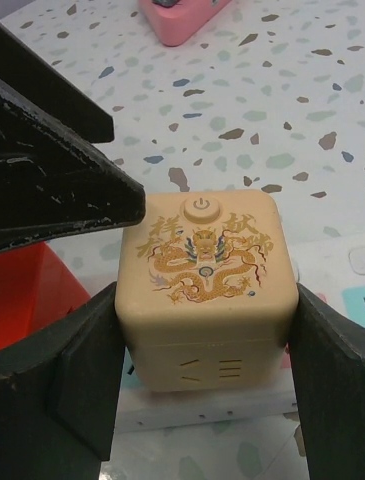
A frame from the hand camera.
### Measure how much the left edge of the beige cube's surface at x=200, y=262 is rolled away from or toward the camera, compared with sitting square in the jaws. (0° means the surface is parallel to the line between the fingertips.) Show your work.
Normal (right, down, forward): [-0.07, -0.67, -0.74]
Line between the fingertips: [1.00, 0.00, -0.07]
Result: 1 degree away from the camera

